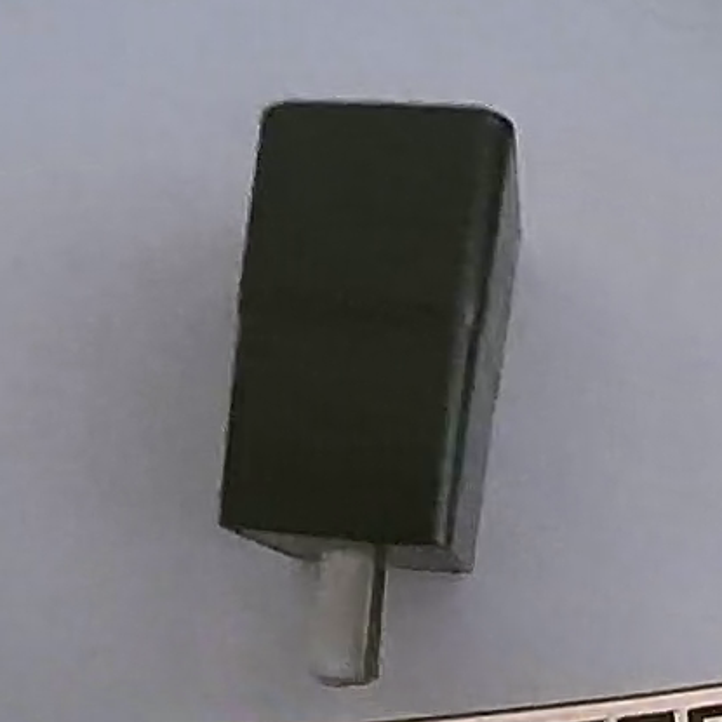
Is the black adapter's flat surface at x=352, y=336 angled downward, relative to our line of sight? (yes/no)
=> no
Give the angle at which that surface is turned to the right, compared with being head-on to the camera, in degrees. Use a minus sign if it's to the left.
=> -12
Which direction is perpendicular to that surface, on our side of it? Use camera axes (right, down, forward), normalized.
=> x=-0.19, y=-0.23, z=-0.95
